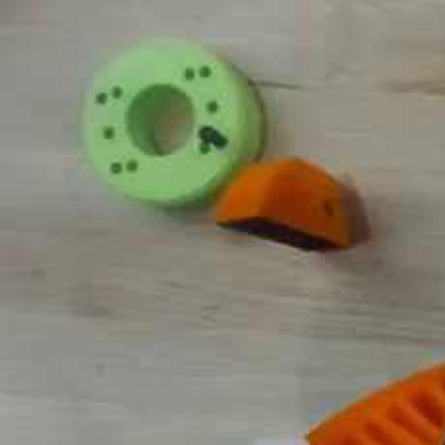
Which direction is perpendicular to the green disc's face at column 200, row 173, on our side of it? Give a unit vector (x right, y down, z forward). x=-0.53, y=-0.15, z=-0.84
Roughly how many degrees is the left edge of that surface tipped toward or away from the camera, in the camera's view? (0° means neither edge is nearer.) away from the camera by 34°
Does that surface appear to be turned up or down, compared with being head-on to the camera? up
